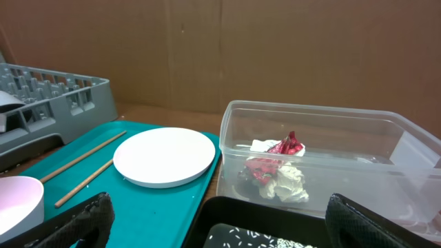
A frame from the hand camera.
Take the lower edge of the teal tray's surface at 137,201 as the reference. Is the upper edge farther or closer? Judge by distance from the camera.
Farther.
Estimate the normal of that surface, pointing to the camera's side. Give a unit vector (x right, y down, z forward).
[0.04, -0.90, -0.44]
